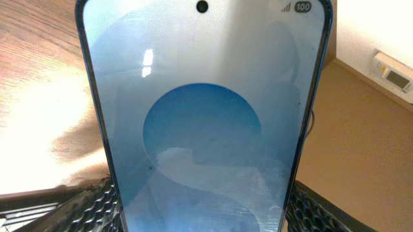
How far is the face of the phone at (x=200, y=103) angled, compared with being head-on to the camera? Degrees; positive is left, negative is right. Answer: 4
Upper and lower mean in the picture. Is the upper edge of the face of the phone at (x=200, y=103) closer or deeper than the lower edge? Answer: Closer.
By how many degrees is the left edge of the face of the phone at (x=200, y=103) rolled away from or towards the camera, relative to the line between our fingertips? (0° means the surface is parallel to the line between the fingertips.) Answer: 2 deg away.
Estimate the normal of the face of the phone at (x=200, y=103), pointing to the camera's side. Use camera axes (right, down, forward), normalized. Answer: (-0.03, 0.38, -0.92)
